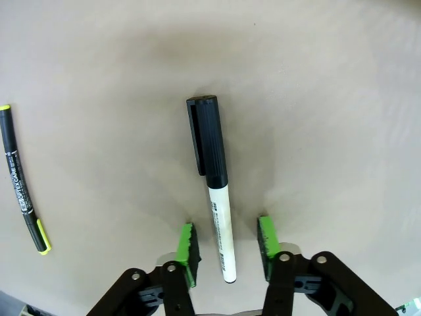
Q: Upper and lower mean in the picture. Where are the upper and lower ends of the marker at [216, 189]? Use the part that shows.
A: [200, 96] and [232, 282]
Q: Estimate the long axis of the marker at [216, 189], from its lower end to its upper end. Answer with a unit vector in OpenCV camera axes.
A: [-0.16, -0.91, -0.39]
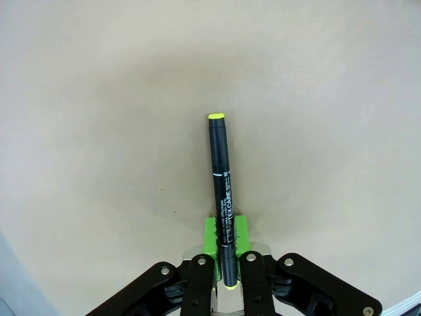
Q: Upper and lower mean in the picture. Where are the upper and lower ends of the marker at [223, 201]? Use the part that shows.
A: [215, 113] and [229, 288]
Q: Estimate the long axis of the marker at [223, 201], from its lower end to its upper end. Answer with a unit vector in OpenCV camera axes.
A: [-0.09, -0.99, -0.12]
